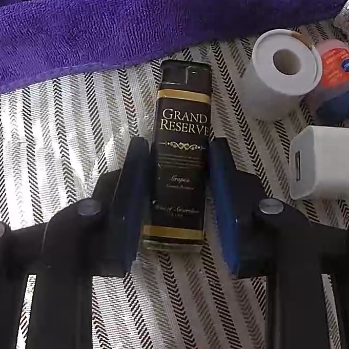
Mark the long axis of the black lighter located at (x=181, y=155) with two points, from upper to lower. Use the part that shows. (x=190, y=60) and (x=172, y=249)
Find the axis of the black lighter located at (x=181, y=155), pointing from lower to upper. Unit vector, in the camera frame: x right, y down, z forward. (0.10, -0.98, 0.18)
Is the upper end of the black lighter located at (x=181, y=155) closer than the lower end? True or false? false
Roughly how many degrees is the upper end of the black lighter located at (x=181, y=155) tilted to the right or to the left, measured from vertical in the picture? 6° to the right
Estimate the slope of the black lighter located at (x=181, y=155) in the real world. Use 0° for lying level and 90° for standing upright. 1°
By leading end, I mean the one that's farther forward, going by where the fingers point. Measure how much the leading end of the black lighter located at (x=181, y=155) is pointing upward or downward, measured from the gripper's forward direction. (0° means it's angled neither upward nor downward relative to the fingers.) 45° upward
